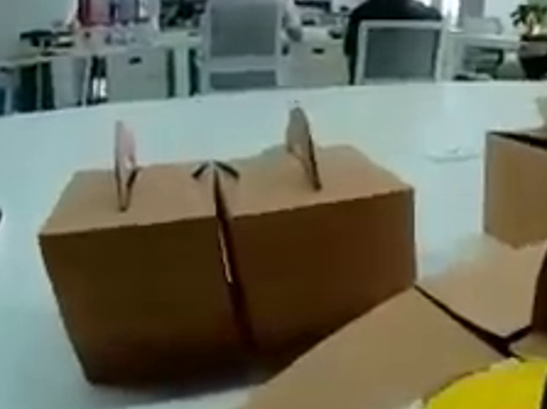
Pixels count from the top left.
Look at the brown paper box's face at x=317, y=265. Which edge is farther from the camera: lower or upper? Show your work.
Normal (right, down, forward): (0.17, 0.34, -0.92)
Result: The lower edge
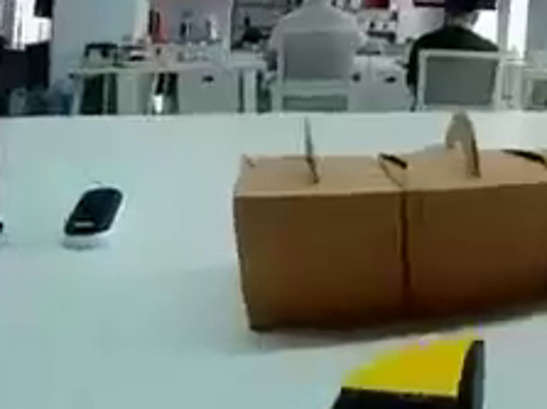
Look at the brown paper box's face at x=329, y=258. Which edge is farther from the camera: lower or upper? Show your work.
Normal (right, down, forward): (0.01, 0.33, -0.95)
Result: The lower edge
